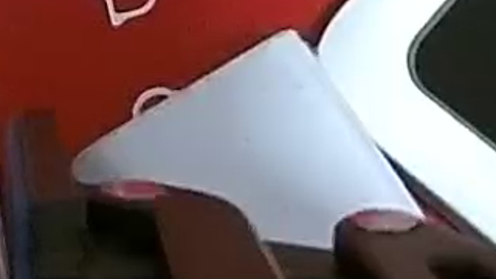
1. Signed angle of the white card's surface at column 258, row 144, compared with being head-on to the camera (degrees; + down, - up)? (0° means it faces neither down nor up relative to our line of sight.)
-18
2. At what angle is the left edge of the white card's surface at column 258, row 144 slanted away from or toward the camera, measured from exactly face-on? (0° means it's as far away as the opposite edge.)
toward by 2 degrees
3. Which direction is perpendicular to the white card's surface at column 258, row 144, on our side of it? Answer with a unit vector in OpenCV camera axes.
x=0.02, y=-0.32, z=-0.95
